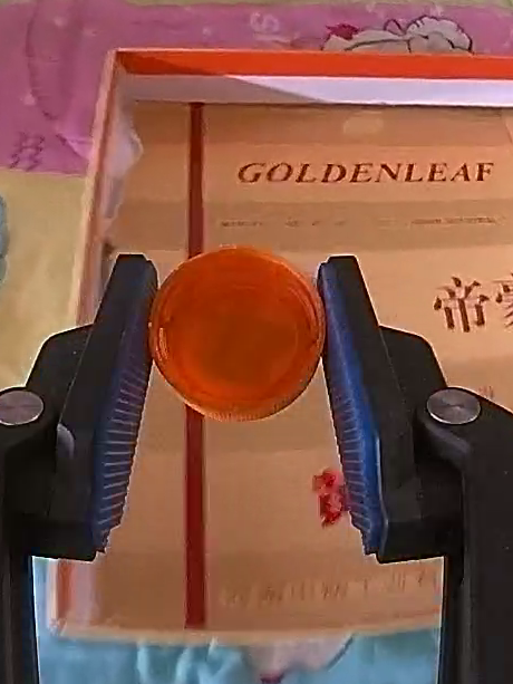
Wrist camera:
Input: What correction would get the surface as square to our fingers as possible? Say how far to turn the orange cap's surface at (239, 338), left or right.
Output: Turn it 4 degrees left.
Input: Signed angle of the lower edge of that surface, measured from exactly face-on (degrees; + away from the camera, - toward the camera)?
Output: 0
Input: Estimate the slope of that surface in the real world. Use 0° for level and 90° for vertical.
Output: 26 degrees.
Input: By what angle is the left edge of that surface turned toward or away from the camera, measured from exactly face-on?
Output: 4 degrees toward the camera.
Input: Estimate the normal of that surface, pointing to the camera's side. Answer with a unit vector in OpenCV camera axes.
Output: (0.09, 0.00, -1.00)
